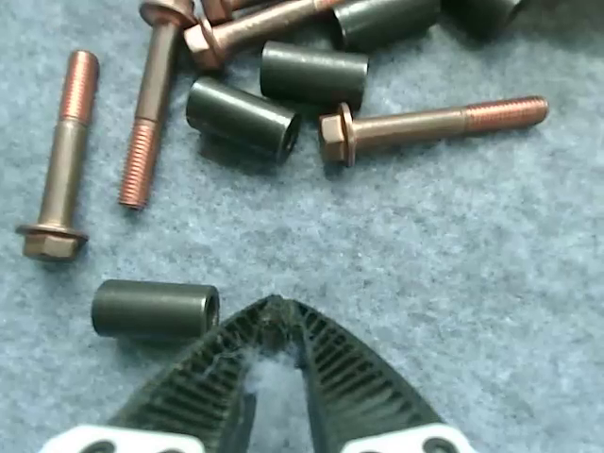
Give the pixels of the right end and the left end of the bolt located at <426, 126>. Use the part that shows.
<548, 109> and <320, 140>
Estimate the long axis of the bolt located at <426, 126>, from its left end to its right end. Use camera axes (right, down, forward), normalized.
x=0.99, y=-0.15, z=0.06
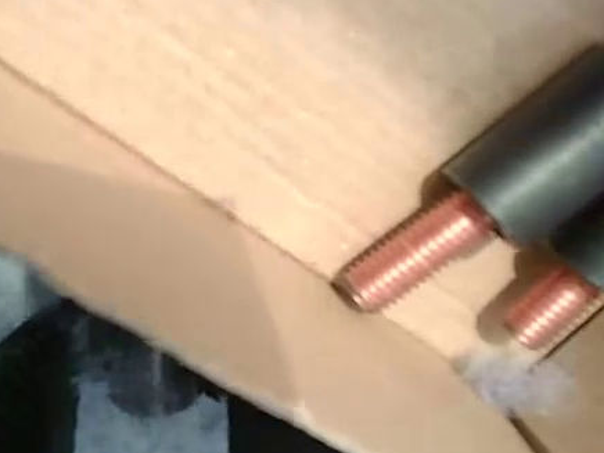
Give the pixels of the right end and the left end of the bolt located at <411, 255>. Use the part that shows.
<482, 208> and <345, 299>
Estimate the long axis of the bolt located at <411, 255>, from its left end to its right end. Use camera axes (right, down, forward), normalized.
x=0.80, y=-0.59, z=-0.14
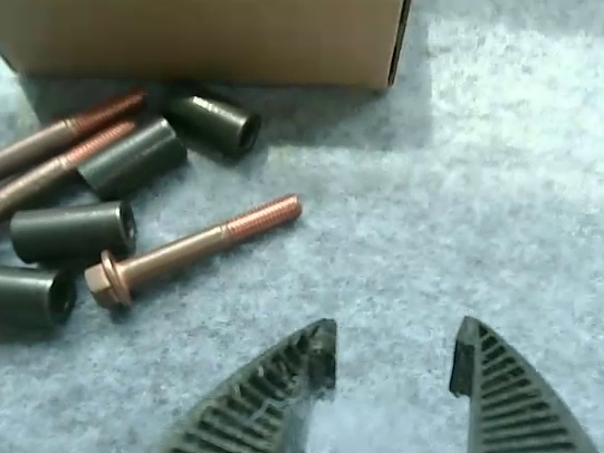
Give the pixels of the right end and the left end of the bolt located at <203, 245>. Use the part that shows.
<301, 203> and <91, 292>
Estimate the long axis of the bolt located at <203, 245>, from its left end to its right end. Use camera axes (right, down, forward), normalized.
x=0.89, y=-0.40, z=0.22
